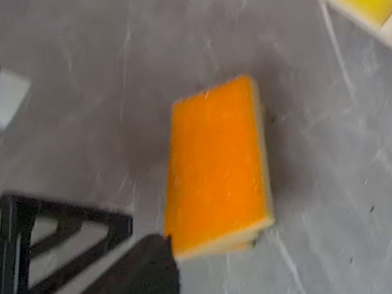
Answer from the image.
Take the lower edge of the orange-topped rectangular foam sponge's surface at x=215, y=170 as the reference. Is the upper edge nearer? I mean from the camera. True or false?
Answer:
false
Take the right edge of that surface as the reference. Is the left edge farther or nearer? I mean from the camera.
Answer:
farther
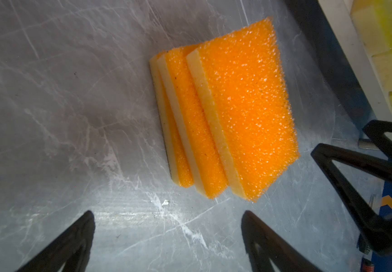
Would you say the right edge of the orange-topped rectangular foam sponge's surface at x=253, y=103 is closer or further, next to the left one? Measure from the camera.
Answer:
further
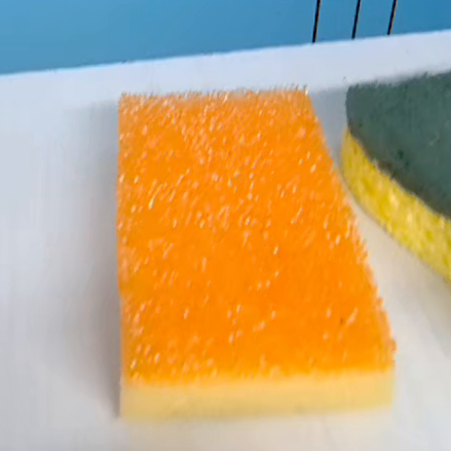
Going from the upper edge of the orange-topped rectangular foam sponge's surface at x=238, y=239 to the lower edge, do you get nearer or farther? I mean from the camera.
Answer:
nearer
